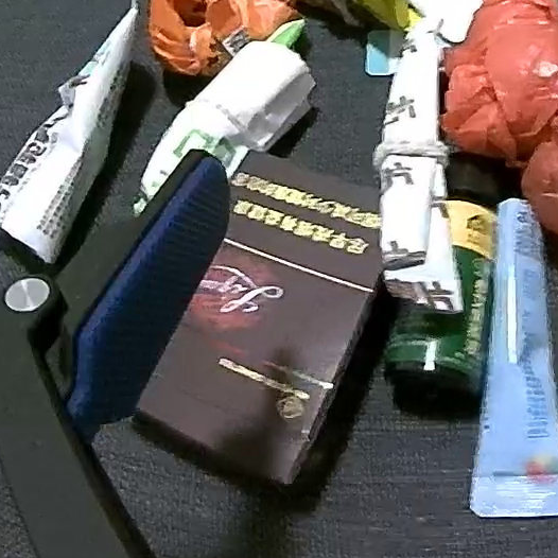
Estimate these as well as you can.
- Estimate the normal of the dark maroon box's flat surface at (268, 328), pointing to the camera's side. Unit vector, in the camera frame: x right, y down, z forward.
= [-0.23, -0.46, -0.86]
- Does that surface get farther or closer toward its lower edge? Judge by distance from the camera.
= Closer
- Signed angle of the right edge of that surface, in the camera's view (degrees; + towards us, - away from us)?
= 16
